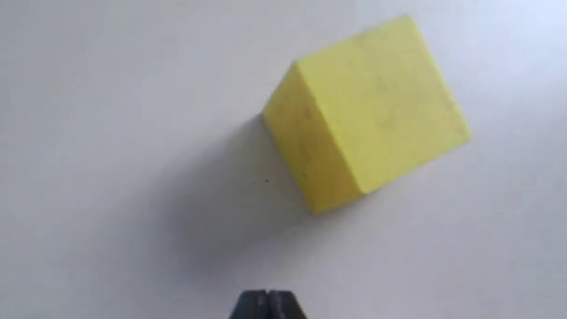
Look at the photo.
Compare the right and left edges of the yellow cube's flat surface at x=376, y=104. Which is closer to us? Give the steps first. Normal (right, down, forward): x=0.31, y=-0.15, z=-0.94
Result: Left.
